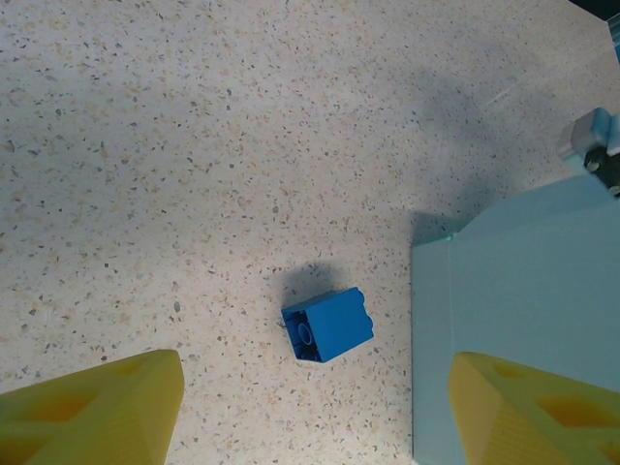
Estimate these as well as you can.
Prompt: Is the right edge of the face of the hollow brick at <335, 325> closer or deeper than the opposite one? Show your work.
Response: Normal (right, down, forward): x=0.48, y=-0.24, z=-0.84
Result: deeper

